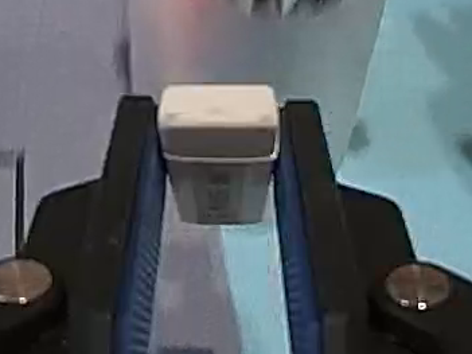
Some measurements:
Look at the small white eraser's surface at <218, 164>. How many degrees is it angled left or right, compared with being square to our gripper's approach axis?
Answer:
0°
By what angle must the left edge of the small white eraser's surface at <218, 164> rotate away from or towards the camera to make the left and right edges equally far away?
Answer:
0°
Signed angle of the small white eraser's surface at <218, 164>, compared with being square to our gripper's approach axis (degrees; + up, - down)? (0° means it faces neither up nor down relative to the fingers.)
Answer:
-23
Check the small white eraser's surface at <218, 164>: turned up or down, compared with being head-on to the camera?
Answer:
Down
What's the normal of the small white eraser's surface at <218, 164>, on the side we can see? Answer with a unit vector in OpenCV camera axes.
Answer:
[0.02, 0.83, -0.55]
